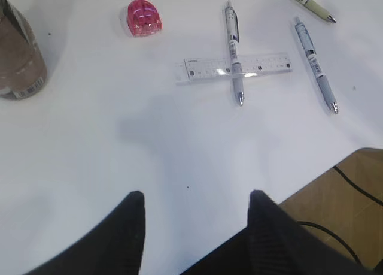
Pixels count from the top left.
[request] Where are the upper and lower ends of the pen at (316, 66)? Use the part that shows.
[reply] (296, 17) and (336, 114)
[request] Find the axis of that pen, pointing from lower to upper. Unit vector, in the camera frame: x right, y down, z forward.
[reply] [-0.28, -0.94, 0.19]
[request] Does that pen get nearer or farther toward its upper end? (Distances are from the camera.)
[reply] farther
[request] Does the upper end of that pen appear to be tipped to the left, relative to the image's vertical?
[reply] yes
